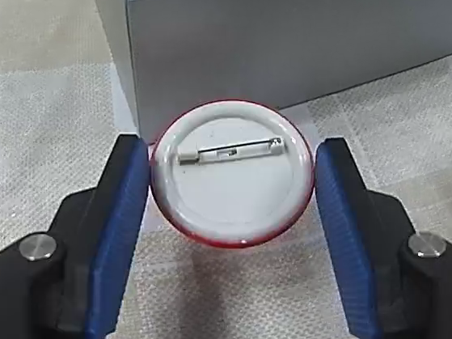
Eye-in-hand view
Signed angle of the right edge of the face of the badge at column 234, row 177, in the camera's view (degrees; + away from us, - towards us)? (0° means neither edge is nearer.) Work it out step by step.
Normal (right, down, forward): [-0.03, -0.41, -0.91]
Result: -1
